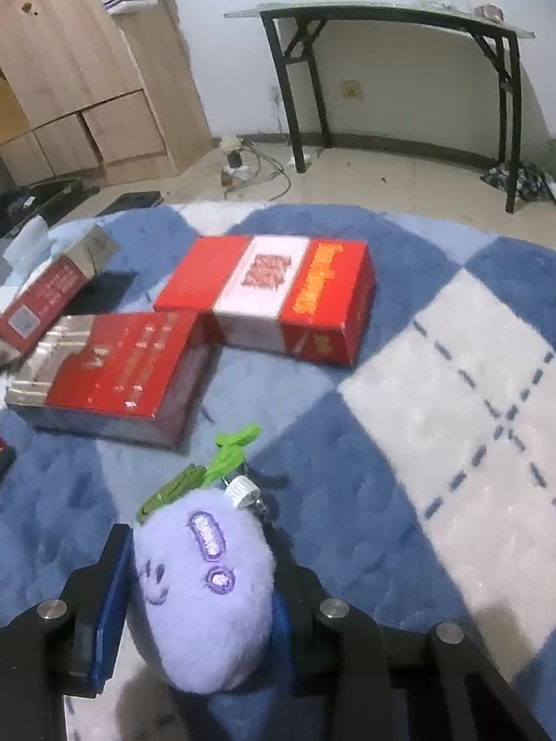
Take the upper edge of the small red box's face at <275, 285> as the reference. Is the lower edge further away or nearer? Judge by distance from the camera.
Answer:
Nearer.
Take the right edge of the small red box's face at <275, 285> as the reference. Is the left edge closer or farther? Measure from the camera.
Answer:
Farther.
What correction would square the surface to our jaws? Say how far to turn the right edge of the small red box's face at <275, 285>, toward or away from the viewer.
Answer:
Turn it away from the viewer by 22 degrees.
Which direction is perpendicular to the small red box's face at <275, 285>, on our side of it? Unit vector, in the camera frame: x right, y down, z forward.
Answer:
x=-0.16, y=-0.56, z=-0.81
